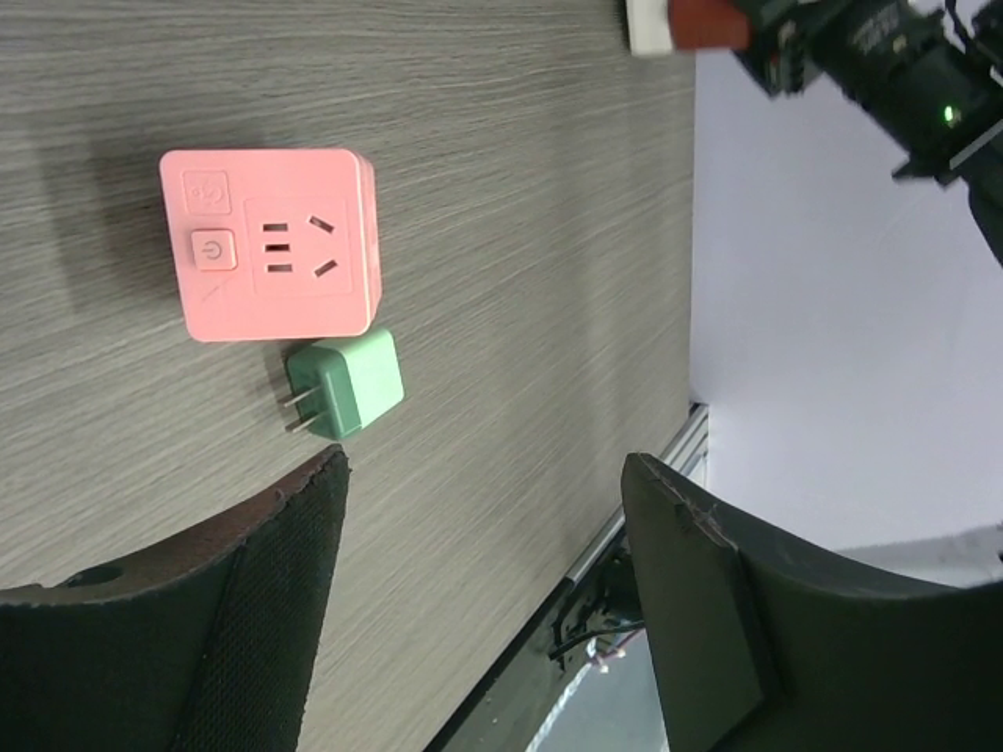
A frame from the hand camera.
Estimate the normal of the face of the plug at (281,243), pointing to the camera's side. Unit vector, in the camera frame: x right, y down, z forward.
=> [0.12, 0.28, -0.95]
